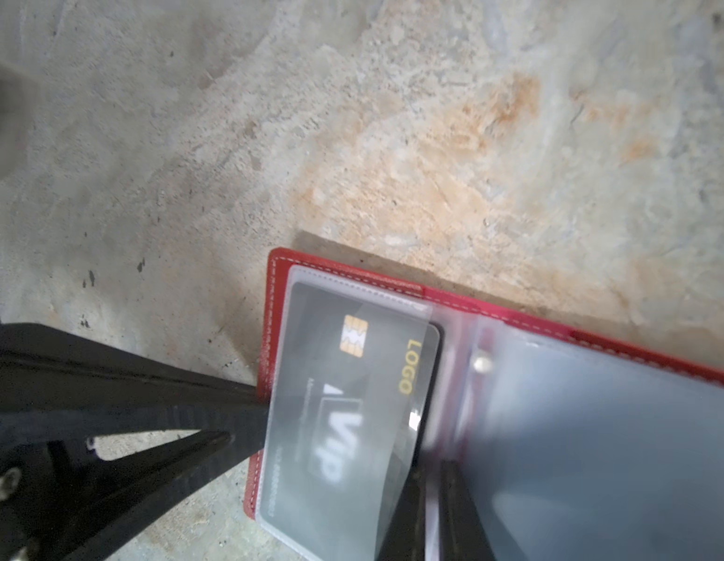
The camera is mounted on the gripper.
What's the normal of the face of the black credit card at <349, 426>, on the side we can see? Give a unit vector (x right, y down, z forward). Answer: [-0.55, -0.03, -0.84]
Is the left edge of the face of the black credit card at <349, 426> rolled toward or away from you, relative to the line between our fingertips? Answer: away from me
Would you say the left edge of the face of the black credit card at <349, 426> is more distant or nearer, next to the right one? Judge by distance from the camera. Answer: more distant
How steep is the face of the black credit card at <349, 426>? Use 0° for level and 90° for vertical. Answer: 2°
